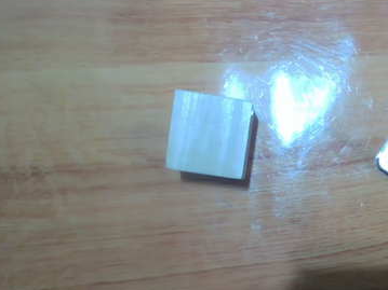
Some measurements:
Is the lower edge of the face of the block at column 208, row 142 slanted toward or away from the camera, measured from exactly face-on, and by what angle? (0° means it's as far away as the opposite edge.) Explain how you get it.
Normal (right, down, forward): (-0.19, -0.11, -0.98)
Result: toward the camera by 7°
